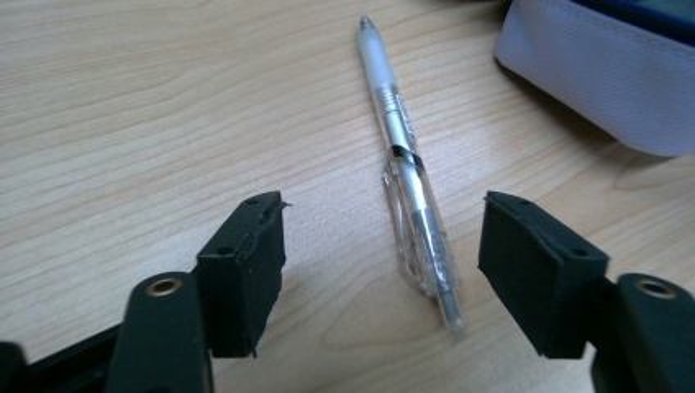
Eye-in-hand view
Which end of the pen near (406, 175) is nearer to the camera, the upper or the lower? Lower.
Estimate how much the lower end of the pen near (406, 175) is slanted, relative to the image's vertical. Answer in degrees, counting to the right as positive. 15
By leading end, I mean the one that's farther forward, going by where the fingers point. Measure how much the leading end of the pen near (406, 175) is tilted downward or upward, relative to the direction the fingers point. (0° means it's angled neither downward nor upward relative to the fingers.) 45 deg up.
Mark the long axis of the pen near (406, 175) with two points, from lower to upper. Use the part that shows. (446, 332) and (364, 16)
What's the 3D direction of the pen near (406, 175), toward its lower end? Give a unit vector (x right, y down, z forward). x=0.14, y=0.88, z=-0.46
